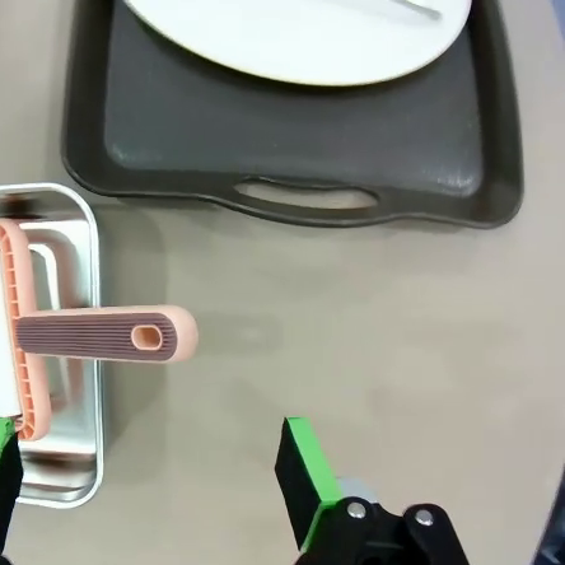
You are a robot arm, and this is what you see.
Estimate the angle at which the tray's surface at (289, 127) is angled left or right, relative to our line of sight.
7 degrees right

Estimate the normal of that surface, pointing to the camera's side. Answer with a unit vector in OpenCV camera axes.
(0.10, 0.04, -0.99)

